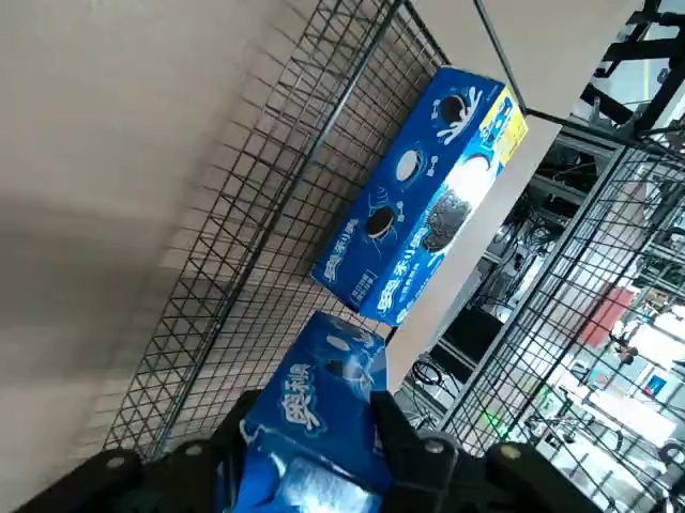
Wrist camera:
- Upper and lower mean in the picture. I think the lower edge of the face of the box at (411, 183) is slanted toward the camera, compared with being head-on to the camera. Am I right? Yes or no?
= Yes
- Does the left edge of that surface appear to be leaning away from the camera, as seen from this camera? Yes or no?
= Yes
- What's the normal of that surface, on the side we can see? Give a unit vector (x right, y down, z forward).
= x=-0.52, y=-0.22, z=-0.83
